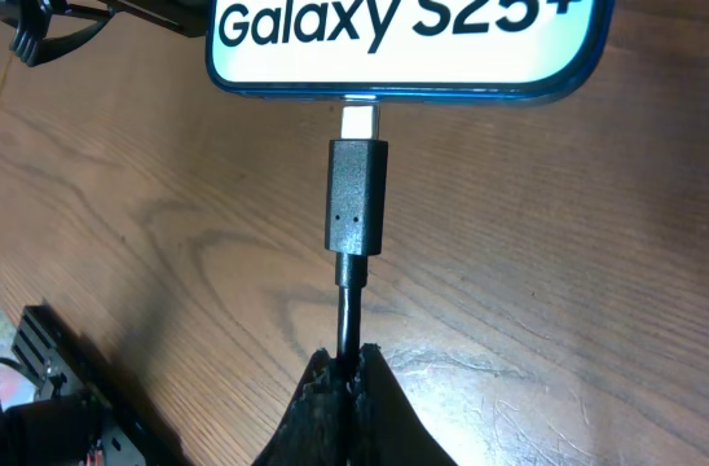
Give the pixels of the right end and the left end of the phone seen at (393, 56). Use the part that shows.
(601, 58) and (205, 56)
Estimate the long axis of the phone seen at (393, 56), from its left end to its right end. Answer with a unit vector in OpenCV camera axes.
(0.91, 0.18, -0.37)
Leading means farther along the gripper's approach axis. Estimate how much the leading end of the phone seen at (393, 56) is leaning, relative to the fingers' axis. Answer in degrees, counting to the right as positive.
-64
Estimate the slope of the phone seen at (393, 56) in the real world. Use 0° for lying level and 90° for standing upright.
9 deg
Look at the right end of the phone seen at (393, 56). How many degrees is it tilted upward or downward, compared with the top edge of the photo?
0 deg
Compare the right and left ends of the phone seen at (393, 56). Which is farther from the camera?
left
